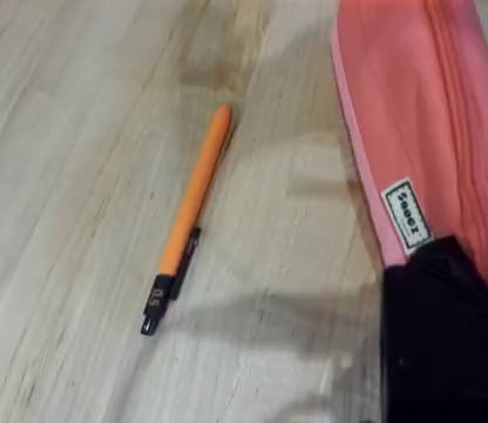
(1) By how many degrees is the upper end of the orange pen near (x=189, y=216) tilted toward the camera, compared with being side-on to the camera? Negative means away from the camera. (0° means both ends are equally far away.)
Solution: -14
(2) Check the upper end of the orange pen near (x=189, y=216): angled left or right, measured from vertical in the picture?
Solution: Right
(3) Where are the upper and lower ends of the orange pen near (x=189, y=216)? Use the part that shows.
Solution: (x=226, y=105) and (x=150, y=335)
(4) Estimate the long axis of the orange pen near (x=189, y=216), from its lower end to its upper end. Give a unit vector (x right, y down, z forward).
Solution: x=0.26, y=-0.93, z=0.27
